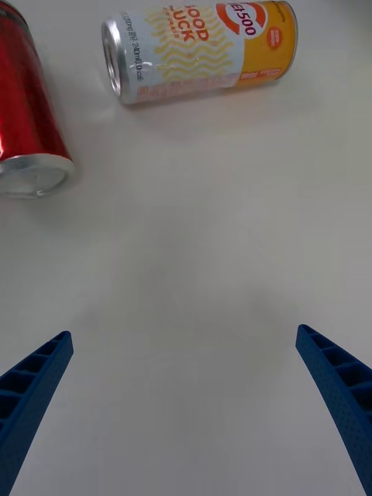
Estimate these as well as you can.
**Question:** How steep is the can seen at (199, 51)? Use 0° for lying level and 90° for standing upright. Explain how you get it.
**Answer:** Ends: left (106, 62); right (297, 39)
Axis, right to left (right, down, forward): (-0.92, 0.28, -0.27)
Up: (0.22, -0.16, -0.96)
Result: 0°

